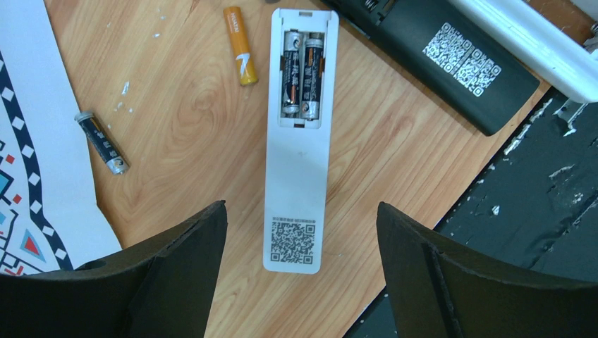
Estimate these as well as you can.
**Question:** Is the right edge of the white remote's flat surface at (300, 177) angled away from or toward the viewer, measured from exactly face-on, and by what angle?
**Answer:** 3° toward the viewer

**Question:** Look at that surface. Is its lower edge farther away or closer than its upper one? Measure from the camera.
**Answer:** farther away

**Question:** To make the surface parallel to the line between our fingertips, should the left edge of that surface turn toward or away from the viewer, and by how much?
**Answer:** turn it 2° toward the viewer

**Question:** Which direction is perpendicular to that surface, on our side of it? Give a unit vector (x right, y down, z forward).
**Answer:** (-0.05, 0.17, -0.98)

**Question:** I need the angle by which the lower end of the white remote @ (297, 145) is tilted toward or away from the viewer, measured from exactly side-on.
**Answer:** 6° away from the viewer

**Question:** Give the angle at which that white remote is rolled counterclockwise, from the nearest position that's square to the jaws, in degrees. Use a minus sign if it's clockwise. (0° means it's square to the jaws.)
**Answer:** -5

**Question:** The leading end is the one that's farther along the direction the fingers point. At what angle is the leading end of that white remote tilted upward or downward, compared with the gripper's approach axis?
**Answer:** 49° upward

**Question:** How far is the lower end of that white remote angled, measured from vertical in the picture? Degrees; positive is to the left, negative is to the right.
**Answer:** 4

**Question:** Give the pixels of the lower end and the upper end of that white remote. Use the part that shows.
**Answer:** (288, 272) and (308, 9)

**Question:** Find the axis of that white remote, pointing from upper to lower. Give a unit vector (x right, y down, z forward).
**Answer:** (-0.08, 0.98, 0.16)

